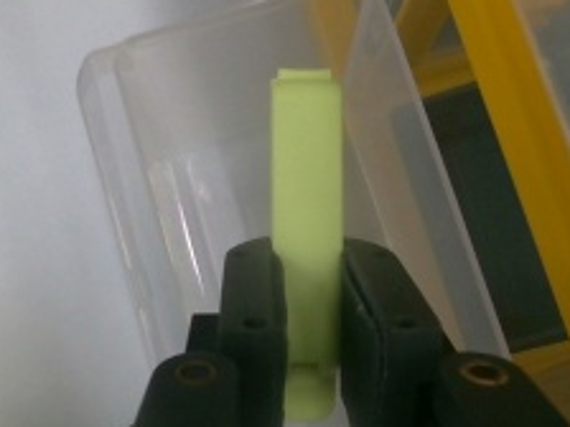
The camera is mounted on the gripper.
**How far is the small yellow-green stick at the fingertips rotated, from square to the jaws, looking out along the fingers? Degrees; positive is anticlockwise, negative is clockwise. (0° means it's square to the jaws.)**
5

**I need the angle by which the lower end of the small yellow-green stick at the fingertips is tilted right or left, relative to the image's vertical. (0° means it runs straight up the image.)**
right by 3°

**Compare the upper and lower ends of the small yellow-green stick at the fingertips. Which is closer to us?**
upper

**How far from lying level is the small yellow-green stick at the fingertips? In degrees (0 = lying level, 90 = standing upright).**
17°

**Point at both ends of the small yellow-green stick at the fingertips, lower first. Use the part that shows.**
(x=318, y=418) and (x=298, y=71)

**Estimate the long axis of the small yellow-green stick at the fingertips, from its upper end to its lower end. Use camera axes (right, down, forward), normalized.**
(0.07, 0.99, 0.11)

